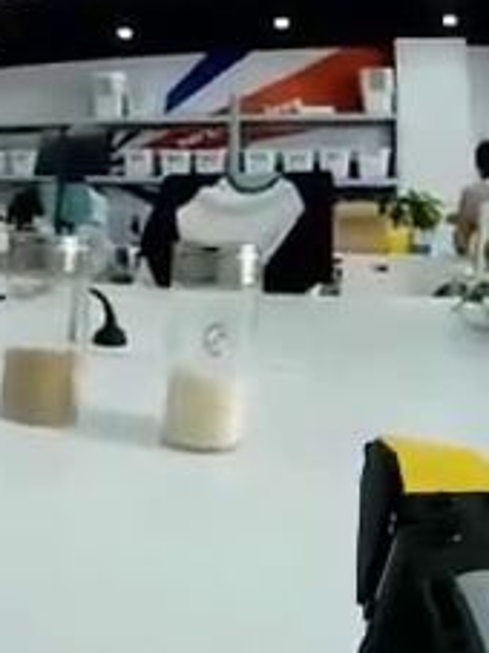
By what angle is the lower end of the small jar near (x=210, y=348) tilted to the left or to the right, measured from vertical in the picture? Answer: 5° left
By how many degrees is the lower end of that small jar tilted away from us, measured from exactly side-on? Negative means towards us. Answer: 12
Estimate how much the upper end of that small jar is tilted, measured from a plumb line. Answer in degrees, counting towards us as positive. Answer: 0
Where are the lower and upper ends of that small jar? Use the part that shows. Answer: (x=198, y=451) and (x=217, y=244)
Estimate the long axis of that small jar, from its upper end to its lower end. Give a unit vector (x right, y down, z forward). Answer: (-0.07, 0.99, 0.16)
